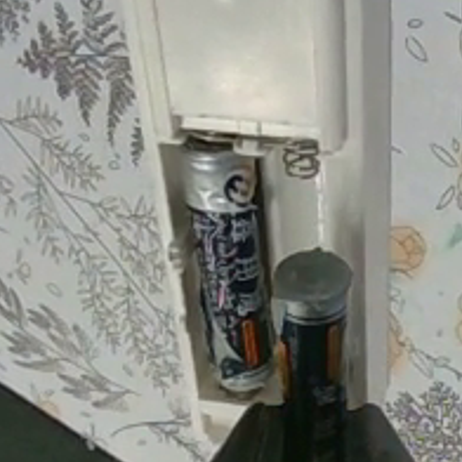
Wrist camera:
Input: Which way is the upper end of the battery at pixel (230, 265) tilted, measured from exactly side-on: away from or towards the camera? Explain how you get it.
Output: Ends: upper (218, 135); lower (242, 394)
Axis, lower to upper (right, down, forward): (-0.07, -0.83, -0.55)
Result: Towards
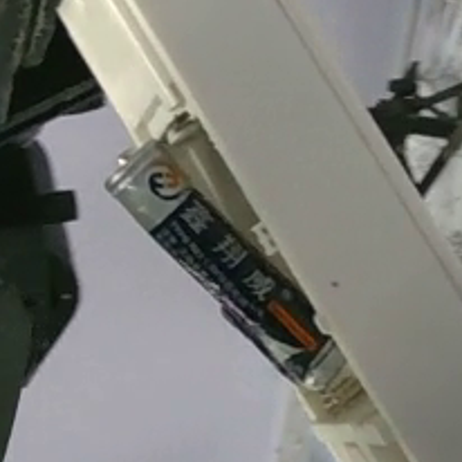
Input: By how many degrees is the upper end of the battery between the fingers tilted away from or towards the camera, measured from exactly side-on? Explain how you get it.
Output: Ends: upper (124, 154); lower (346, 394)
Axis, lower to upper (right, down, forward): (-0.67, -0.74, -0.07)
Result: Towards by 6 deg
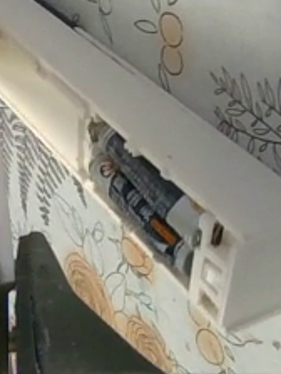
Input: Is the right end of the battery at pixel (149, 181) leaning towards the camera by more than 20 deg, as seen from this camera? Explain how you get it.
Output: Ends: right (206, 237); left (93, 126)
Axis, left to right (right, down, forward): (0.54, 0.55, -0.64)
Result: Yes
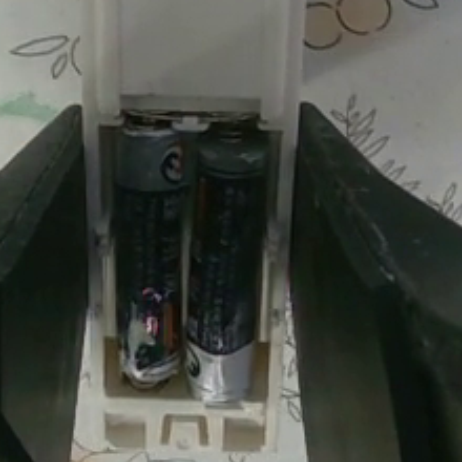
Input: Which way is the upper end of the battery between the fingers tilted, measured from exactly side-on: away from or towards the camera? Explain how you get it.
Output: Ends: upper (233, 125); lower (219, 403)
Axis, lower to upper (right, down, forward): (0.05, -0.86, -0.50)
Result: Towards
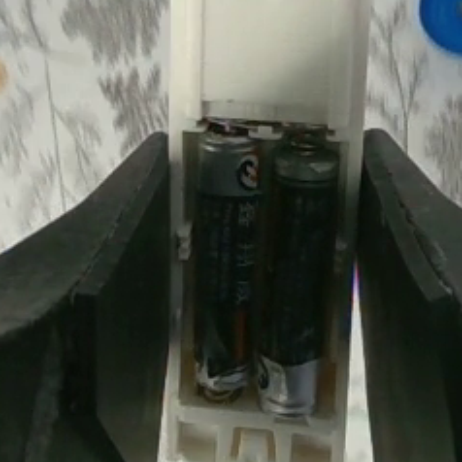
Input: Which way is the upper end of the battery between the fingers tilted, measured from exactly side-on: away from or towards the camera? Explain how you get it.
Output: Ends: upper (230, 125); lower (222, 400)
Axis, lower to upper (right, down, forward): (0.03, -0.92, -0.38)
Result: Towards
